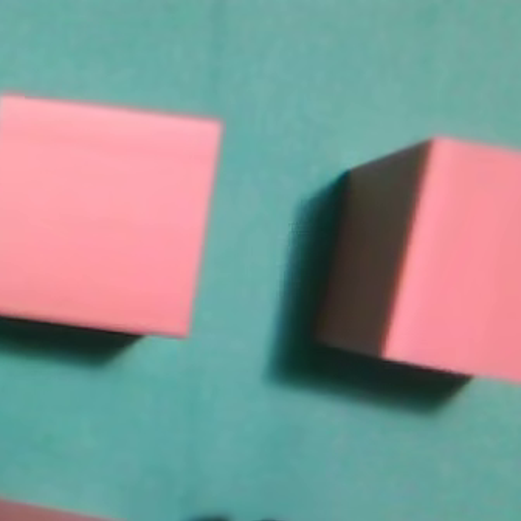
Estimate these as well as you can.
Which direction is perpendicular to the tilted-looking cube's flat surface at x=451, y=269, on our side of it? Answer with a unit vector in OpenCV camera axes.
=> x=0.23, y=0.05, z=-0.97
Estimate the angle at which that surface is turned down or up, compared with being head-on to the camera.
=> down by 4°
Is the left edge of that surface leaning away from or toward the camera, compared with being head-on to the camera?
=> toward
